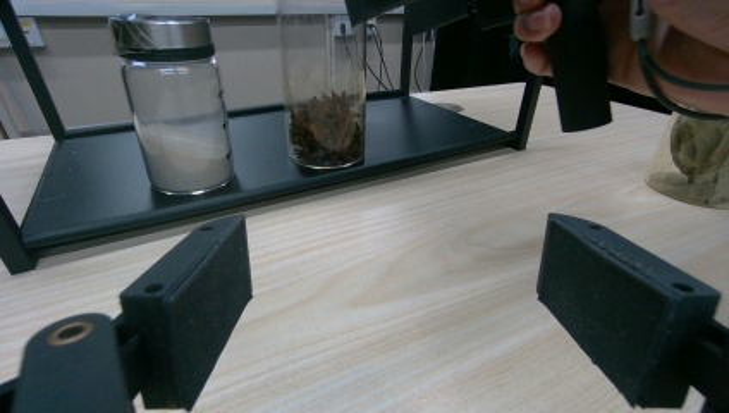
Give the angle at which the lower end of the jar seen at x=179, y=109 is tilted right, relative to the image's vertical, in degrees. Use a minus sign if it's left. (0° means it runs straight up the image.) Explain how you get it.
Ends: lower x=195, y=194; upper x=160, y=14
Result: 11
